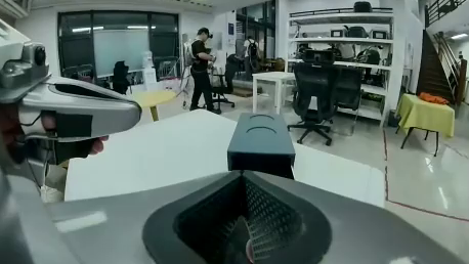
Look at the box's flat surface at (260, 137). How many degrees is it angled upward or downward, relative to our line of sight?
Up by 60 deg.
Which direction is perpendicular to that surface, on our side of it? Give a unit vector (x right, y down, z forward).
x=-0.03, y=-0.88, z=-0.47
